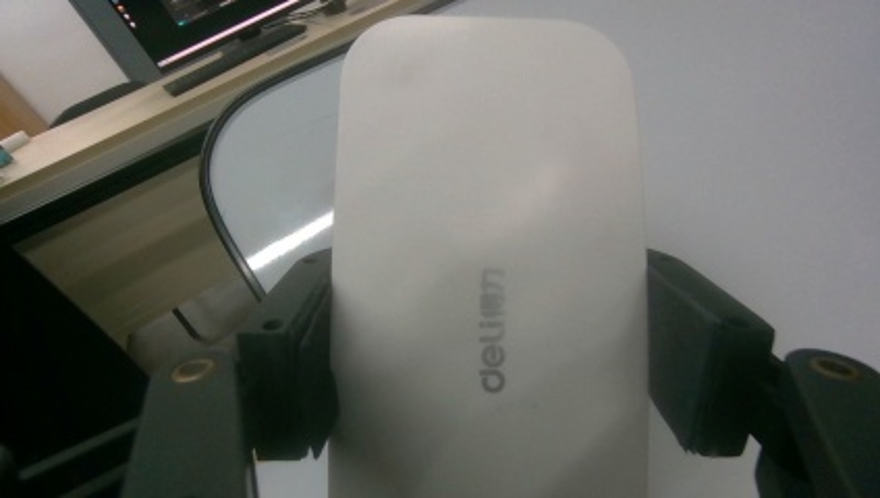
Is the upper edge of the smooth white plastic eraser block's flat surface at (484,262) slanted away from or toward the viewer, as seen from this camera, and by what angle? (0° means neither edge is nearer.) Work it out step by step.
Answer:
Normal (right, down, forward): (0.01, -0.16, -0.99)
Result: 8 degrees away
